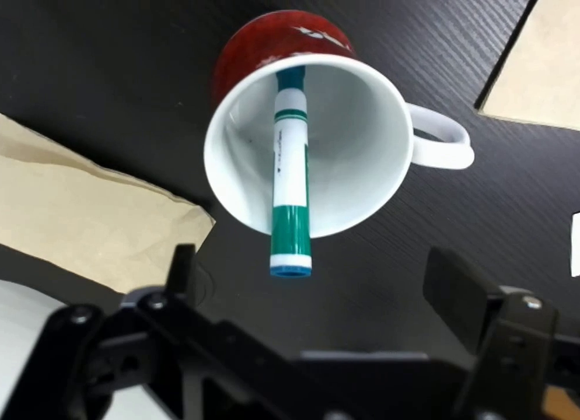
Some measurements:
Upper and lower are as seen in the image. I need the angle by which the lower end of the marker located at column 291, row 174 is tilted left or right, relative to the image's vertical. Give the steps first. Ends: lower column 289, row 277; upper column 292, row 67
Result: 1 degree left.
